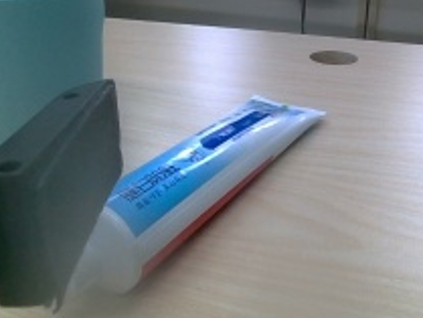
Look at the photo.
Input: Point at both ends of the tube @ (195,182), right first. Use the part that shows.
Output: (306,91) and (66,287)
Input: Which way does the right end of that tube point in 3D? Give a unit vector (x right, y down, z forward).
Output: x=0.52, y=-0.40, z=0.76
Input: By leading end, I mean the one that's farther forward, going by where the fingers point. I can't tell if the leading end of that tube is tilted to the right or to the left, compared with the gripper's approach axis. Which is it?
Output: right
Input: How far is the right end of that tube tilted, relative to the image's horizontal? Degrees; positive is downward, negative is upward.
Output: -39
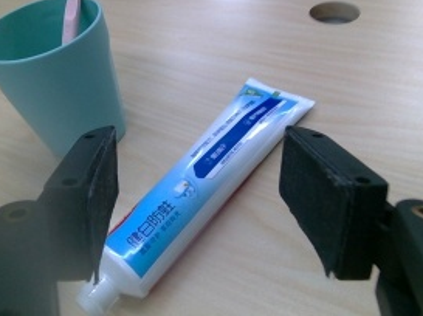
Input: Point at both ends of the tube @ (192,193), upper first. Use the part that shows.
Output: (290,84) and (86,311)
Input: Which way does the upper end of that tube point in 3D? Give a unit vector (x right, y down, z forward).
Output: x=0.56, y=-0.61, z=0.56
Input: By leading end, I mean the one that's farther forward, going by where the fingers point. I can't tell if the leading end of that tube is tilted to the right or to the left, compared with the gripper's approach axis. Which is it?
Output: right
